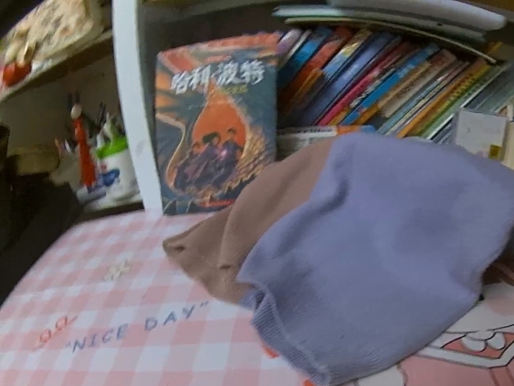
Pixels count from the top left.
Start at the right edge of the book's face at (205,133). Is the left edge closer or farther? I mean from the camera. Farther.
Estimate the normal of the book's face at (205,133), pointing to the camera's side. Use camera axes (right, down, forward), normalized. [-0.36, 0.18, -0.92]
